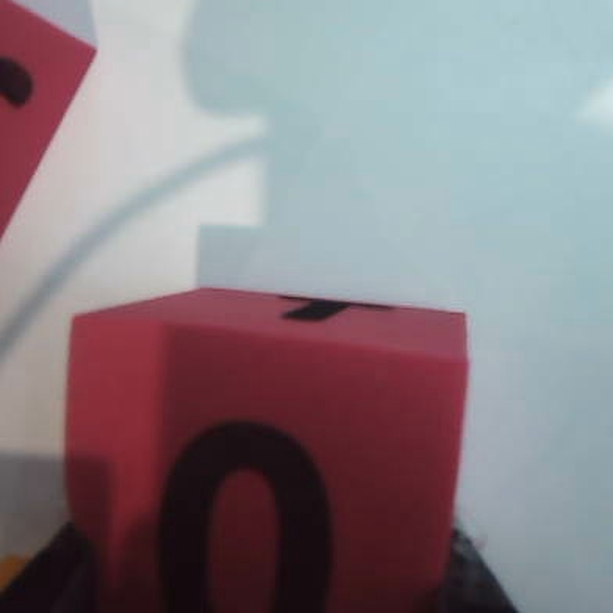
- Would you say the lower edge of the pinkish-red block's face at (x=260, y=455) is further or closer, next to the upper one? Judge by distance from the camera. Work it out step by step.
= Normal (right, down, forward): [-0.19, 0.14, -0.97]
Result: Further.
